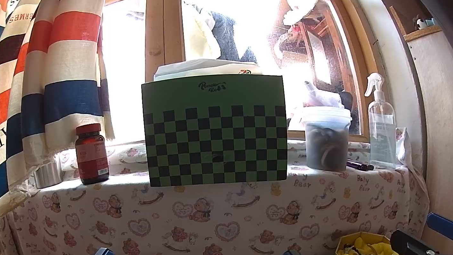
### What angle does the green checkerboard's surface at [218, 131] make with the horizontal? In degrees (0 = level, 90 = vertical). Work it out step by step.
Normal (right, down, forward): [0.08, -0.02, -1.00]
Up: [-0.07, -0.99, 0.09]
Result: 86 degrees

